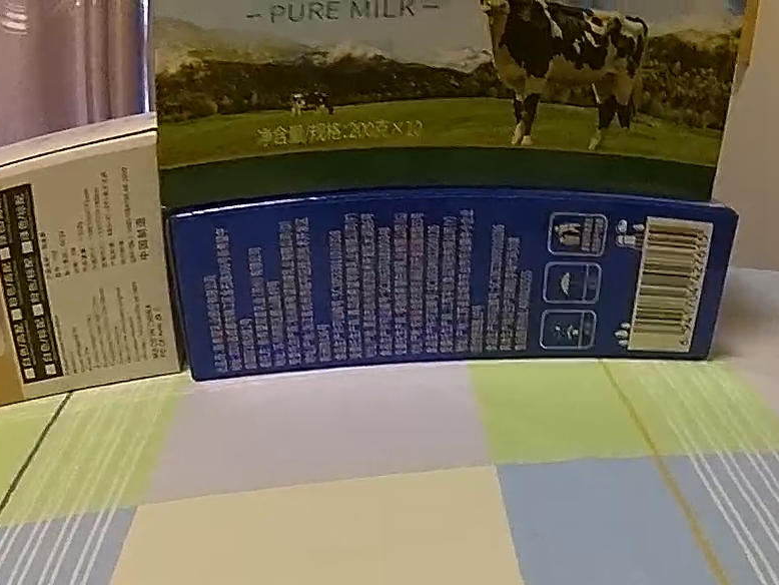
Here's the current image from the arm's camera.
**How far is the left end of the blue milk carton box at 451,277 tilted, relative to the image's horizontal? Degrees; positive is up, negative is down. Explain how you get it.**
Ends: left 171,304; right 733,285
Result: -2

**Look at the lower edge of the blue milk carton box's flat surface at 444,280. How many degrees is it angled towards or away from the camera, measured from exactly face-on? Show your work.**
Normal (right, down, forward): (0.04, 0.30, -0.95)
Result: 17 deg away

